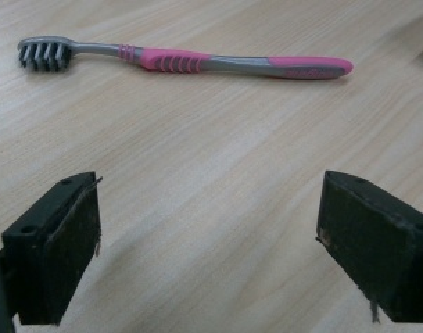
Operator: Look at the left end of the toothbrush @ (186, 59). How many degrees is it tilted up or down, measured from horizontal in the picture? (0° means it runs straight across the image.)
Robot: 5 deg up
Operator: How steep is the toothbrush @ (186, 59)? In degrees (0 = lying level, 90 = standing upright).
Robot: 0 deg
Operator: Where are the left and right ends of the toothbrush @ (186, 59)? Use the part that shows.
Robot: (18, 45) and (350, 75)
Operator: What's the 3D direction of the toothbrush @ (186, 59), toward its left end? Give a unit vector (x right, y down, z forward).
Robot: [-0.99, -0.09, -0.09]
